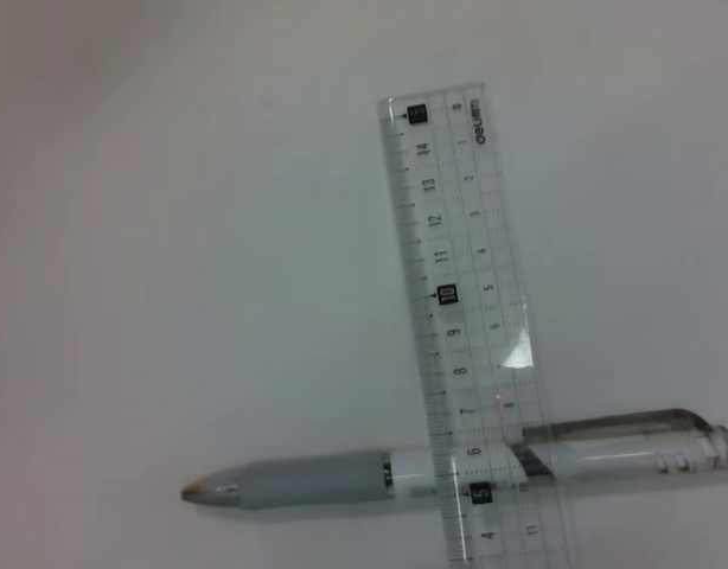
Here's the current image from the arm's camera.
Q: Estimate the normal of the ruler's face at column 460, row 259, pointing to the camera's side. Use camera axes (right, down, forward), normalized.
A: x=-0.06, y=-0.06, z=-1.00
